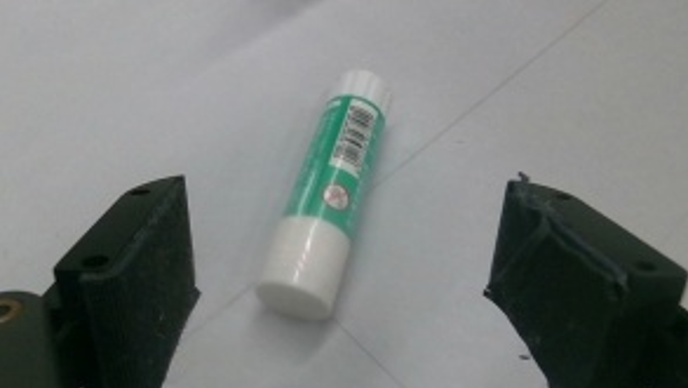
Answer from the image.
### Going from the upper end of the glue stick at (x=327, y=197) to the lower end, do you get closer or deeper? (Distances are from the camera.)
Closer

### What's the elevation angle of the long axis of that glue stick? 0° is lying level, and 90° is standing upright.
1°

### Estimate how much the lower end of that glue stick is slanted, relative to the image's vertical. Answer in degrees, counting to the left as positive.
17

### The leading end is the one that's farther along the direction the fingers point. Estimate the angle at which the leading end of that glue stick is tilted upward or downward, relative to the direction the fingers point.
47° up

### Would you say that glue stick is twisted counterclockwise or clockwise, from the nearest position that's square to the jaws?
CW

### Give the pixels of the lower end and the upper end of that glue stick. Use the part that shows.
(x=290, y=315) and (x=366, y=71)

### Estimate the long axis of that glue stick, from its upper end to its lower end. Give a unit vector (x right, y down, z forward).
[-0.23, 0.80, -0.55]

